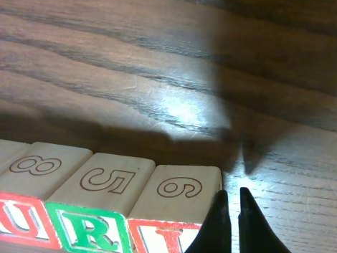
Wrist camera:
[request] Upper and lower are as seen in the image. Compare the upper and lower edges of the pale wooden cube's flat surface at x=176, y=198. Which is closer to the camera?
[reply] the lower edge
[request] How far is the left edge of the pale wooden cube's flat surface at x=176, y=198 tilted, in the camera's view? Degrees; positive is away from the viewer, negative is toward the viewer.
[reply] 9
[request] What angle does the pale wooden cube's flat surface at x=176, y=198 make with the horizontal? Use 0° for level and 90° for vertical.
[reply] 87°
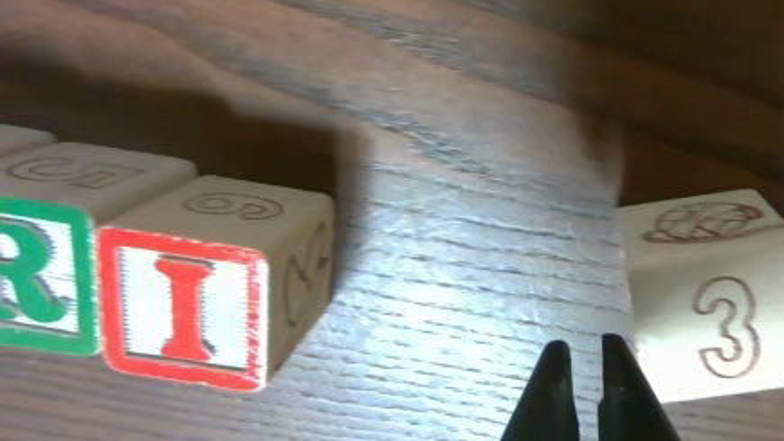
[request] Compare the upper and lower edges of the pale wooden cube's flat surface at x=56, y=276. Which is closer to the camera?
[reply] the upper edge
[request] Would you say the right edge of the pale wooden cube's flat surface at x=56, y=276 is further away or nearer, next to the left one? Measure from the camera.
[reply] nearer
